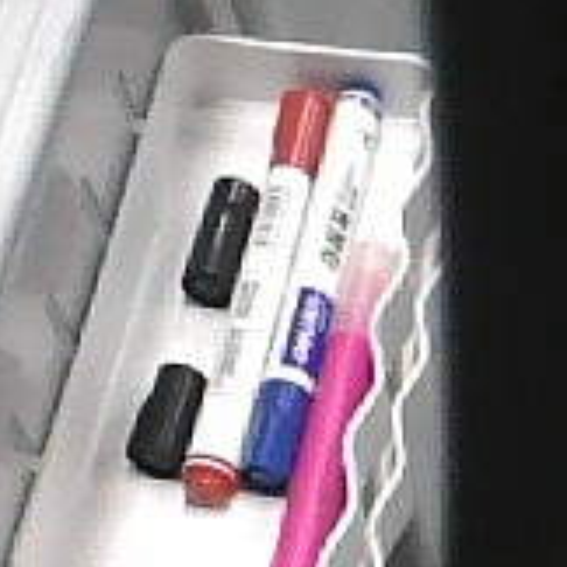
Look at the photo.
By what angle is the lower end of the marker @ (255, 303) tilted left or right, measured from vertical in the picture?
left by 16°
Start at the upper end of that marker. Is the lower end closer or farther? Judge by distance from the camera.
closer
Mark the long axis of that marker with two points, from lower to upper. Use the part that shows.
(199, 505) and (314, 90)
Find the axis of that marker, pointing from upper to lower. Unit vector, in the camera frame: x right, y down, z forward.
(-0.23, 0.76, -0.60)
